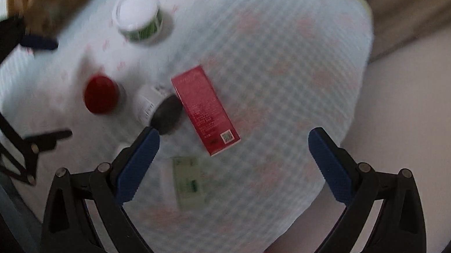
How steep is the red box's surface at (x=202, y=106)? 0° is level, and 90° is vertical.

2°

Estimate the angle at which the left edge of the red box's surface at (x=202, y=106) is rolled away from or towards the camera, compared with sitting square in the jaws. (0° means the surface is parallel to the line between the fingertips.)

Towards by 13°

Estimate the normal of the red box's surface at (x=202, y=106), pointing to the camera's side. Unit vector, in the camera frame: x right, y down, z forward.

[0.19, 0.01, -0.98]

